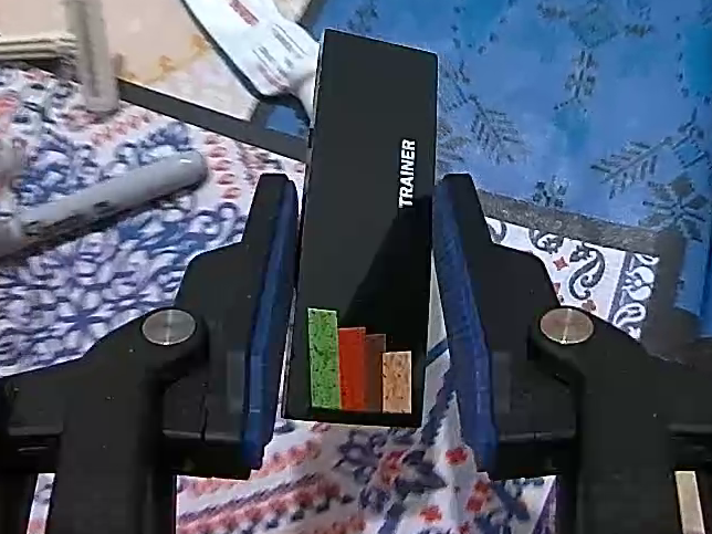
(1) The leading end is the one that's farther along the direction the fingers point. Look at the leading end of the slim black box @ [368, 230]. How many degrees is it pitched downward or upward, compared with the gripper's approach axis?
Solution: Upward by 45 degrees
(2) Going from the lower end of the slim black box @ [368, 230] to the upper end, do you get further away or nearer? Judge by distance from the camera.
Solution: Further away
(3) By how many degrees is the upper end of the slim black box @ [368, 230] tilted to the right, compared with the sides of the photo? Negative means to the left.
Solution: 3
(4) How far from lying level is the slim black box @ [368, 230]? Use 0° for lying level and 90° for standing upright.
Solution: 3 degrees
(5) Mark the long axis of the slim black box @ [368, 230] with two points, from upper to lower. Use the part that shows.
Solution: [378, 33] and [357, 424]
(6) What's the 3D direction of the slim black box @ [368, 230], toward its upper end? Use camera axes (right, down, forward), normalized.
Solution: x=0.06, y=-0.98, z=0.18
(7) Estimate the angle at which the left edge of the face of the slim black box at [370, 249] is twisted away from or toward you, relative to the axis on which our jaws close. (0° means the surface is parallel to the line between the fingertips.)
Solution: Toward me by 8 degrees
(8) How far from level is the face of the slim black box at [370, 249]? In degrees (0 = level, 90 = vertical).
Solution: 20 degrees
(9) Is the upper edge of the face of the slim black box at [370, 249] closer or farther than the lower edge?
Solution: Farther
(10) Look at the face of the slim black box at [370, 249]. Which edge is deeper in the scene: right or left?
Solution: The right edge
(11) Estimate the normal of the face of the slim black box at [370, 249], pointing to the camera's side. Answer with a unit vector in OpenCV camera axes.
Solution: x=0.14, y=-0.17, z=-0.97
